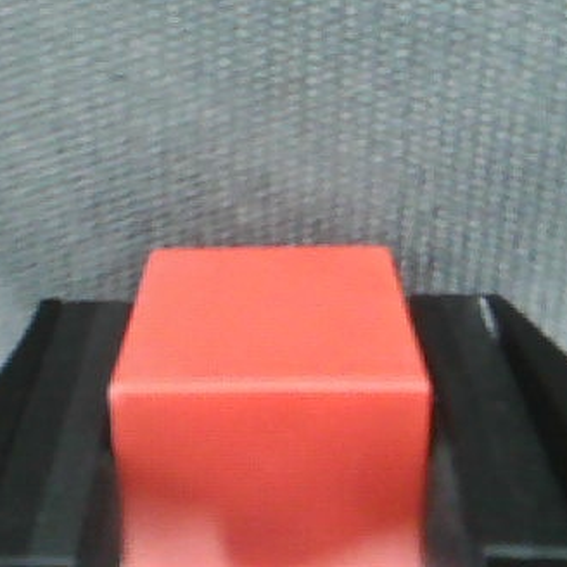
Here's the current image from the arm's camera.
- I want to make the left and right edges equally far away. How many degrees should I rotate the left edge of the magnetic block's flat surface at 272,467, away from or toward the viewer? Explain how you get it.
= Normal (right, down, forward): [0.06, 0.53, -0.85]
Result: turn it away from the viewer by 4°
